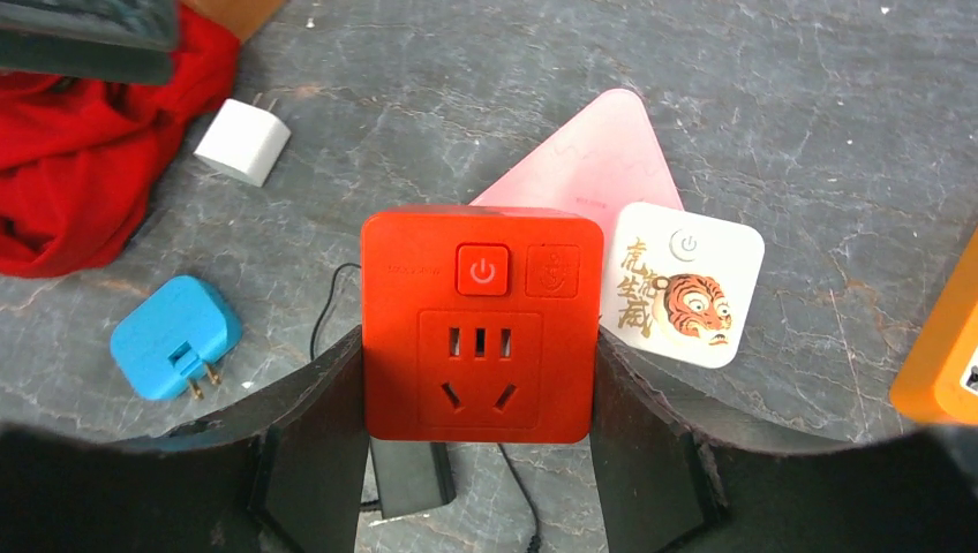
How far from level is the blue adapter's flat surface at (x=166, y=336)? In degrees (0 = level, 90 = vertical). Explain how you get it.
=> Normal (right, down, forward): (-0.09, -0.25, -0.96)
Up: (-0.11, -0.26, -0.96)
Result: 1°.
